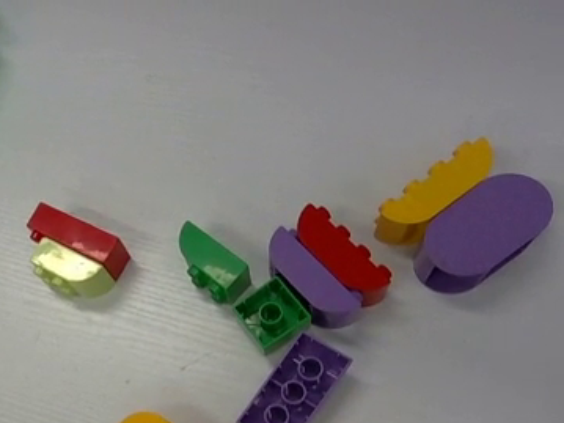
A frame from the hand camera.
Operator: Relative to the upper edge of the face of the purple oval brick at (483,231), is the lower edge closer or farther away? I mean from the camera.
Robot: closer
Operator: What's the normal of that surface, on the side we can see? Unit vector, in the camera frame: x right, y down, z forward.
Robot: x=-0.02, y=-0.42, z=-0.91
